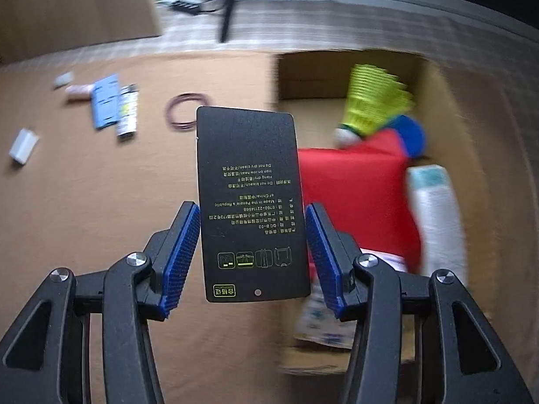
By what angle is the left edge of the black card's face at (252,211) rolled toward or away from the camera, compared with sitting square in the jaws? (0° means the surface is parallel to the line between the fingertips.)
2 degrees away
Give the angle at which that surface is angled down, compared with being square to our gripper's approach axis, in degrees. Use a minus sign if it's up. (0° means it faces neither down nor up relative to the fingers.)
-32
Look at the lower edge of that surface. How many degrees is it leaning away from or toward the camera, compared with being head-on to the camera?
2 degrees toward
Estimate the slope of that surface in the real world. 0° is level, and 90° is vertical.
15 degrees
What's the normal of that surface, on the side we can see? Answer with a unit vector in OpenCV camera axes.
[0.03, -0.07, -1.00]
